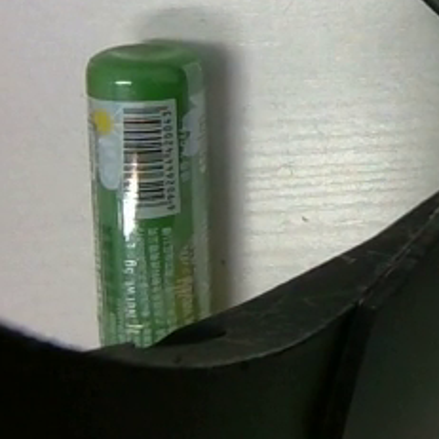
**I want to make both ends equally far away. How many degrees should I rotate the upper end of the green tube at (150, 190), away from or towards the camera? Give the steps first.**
Ends: upper (151, 42); lower (149, 344)
Axis, lower to upper (right, down, forward): x=0.00, y=-0.90, z=-0.44
Result: Turn it 25 degrees away from the camera

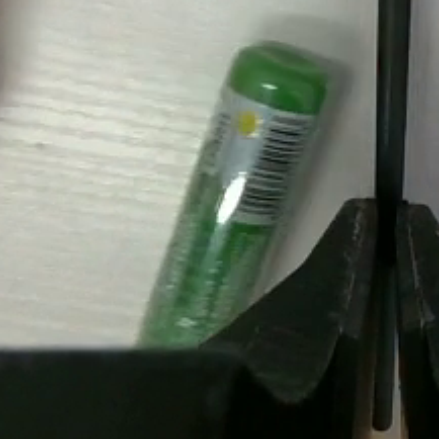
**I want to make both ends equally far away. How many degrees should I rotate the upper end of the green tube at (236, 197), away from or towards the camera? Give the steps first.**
Ends: upper (290, 45); lower (180, 358)
Axis, lower to upper (right, down, forward): x=0.28, y=-0.85, z=-0.45
Result: Turn it 26 degrees away from the camera

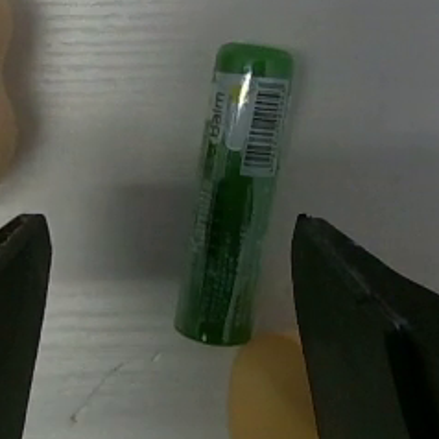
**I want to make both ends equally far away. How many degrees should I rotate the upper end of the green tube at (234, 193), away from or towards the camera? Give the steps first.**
Ends: upper (254, 44); lower (214, 346)
Axis, lower to upper (right, down, forward): x=0.13, y=-0.96, z=-0.26
Result: Turn it 14 degrees away from the camera

